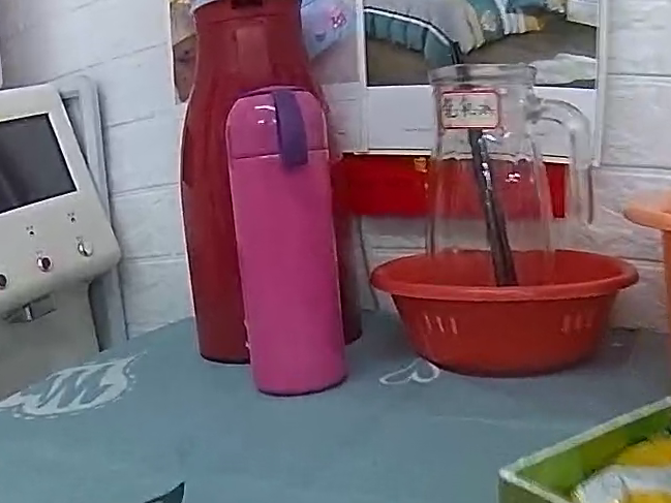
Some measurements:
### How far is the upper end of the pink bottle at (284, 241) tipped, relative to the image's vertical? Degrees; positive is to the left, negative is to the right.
5

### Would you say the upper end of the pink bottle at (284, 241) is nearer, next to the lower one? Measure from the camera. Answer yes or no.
Yes.

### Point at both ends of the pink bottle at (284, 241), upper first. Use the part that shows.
(272, 88) and (298, 394)

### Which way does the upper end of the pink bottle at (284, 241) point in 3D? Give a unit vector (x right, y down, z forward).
(-0.07, -0.98, -0.17)

